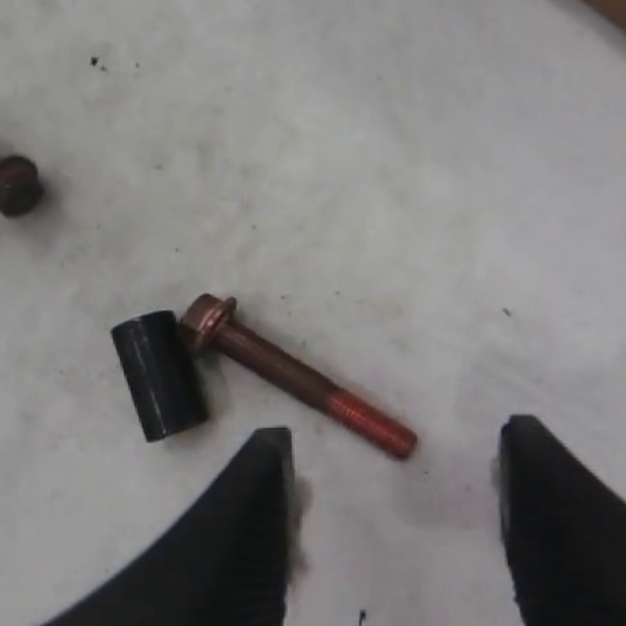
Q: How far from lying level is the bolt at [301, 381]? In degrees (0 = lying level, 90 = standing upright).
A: 3°
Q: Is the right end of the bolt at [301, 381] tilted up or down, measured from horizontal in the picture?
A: down
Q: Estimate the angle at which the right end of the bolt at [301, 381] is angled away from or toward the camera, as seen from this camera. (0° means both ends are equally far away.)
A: 6° toward
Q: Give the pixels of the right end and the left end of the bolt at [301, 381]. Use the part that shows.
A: [413, 450] and [187, 311]
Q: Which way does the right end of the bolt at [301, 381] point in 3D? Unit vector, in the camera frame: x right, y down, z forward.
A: x=0.84, y=0.52, z=-0.14
